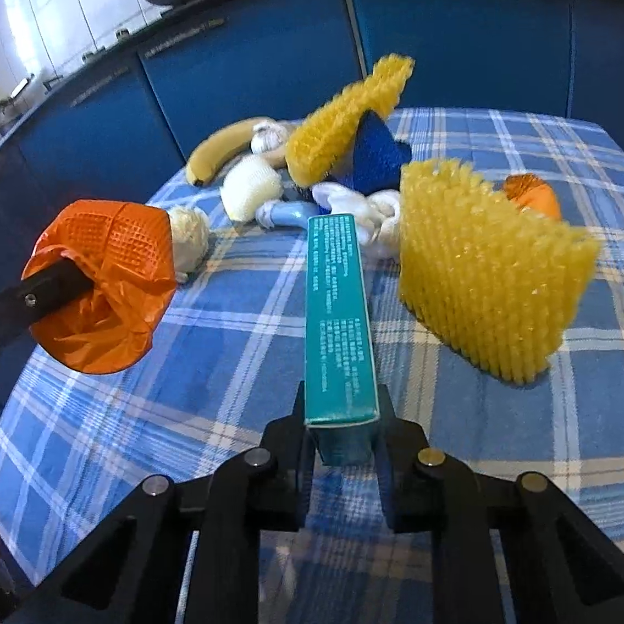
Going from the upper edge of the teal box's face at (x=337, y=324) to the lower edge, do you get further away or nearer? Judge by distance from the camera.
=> Nearer
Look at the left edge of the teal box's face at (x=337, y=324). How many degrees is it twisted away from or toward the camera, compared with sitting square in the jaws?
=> Away by 4 degrees
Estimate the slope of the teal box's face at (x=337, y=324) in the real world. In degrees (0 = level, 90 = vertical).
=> 8 degrees
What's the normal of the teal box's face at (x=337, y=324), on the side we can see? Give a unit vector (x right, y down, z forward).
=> (-0.14, -0.60, -0.78)
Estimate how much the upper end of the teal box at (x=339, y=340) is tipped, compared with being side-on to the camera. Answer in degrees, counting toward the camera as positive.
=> -36
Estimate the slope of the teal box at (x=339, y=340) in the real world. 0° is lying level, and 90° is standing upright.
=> 4 degrees
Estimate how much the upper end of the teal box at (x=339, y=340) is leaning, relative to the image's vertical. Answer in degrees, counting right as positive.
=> -4
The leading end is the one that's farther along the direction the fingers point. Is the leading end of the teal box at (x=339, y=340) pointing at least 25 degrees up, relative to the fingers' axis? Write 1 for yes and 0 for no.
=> 1
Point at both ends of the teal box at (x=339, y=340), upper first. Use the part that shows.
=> (x=331, y=214) and (x=347, y=465)
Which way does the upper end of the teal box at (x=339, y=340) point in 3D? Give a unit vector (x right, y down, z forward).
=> (0.00, -0.81, 0.58)
